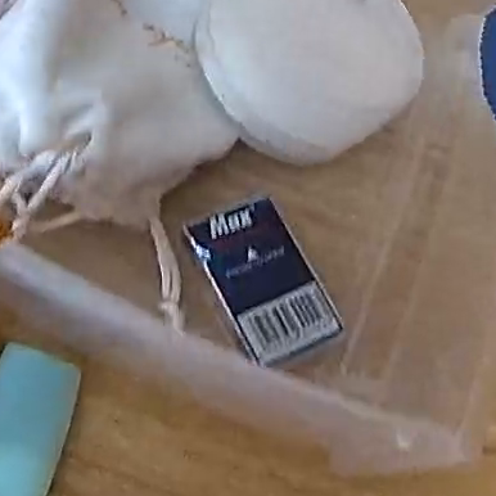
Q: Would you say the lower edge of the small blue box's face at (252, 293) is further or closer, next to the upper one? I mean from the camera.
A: Closer
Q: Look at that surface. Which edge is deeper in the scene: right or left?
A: The right edge
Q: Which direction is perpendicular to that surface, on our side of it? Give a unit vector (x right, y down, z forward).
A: (0.21, -0.25, -0.95)
